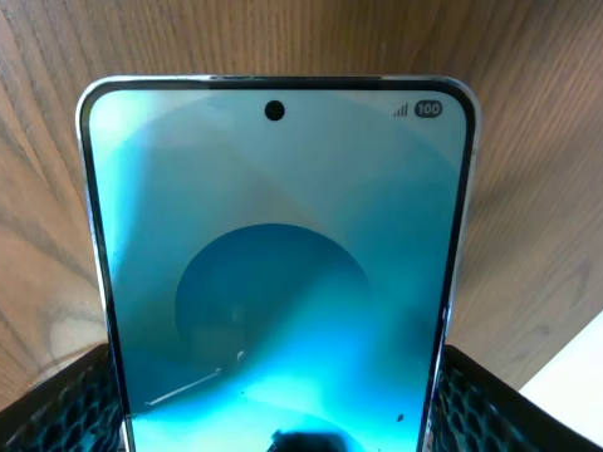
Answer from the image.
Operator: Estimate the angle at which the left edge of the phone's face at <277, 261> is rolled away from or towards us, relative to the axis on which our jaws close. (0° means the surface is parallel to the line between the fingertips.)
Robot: 2° away
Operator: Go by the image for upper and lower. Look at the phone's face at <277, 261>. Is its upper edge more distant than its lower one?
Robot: Nope
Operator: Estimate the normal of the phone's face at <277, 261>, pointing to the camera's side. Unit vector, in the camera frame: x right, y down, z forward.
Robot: (0.03, 0.32, -0.95)
